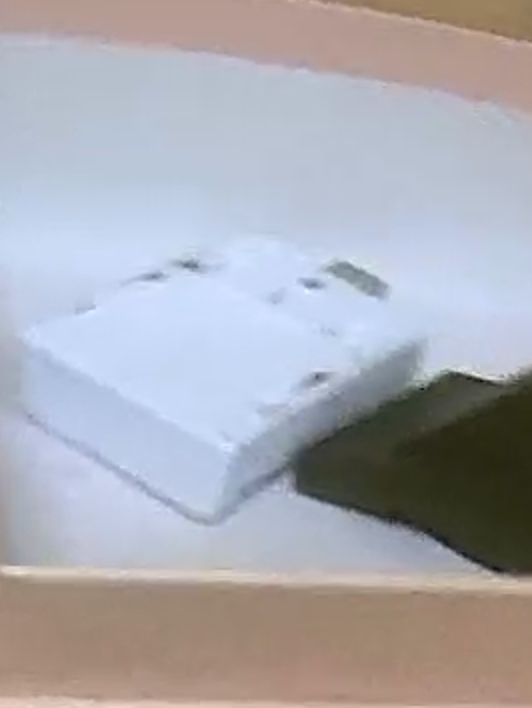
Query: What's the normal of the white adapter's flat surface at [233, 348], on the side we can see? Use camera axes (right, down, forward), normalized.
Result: [0.26, -0.82, -0.51]
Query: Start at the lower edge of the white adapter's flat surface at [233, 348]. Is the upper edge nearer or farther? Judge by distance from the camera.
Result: Farther.
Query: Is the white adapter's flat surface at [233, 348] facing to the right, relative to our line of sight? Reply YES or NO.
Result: YES
